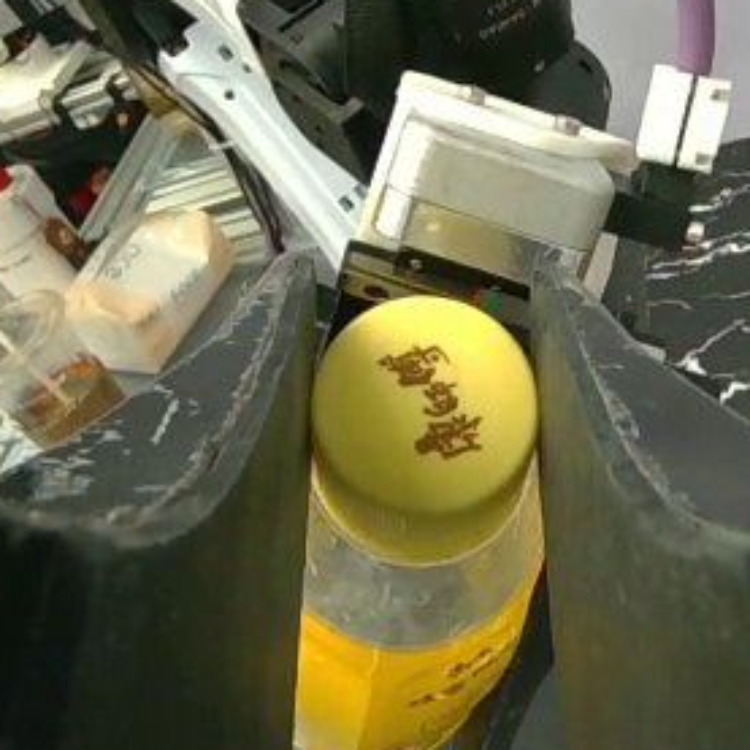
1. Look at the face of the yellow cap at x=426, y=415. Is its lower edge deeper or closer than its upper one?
closer
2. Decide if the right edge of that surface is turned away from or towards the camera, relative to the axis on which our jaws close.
away
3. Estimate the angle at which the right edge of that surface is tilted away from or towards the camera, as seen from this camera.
away by 8°
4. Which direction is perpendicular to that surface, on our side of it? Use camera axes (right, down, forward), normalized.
x=0.09, y=-0.31, z=-0.95
